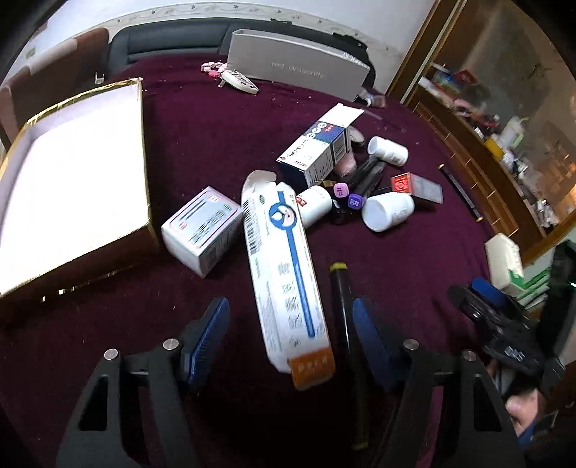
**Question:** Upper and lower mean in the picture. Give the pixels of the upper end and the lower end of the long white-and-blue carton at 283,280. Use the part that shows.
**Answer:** 261,169 and 306,389

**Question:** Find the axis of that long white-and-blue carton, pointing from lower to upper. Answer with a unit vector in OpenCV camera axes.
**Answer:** (-0.20, -0.93, 0.30)

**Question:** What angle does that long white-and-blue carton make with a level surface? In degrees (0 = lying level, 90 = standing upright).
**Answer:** 11 degrees

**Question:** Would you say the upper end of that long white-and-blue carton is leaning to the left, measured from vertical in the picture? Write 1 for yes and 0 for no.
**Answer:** 1

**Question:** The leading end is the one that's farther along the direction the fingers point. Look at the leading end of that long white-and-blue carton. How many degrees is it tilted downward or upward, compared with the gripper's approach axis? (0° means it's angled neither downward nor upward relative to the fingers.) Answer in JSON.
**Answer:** {"direction": "up", "degrees": 59}

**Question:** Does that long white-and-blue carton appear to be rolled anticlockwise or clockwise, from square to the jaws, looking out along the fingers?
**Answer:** Anticlockwise

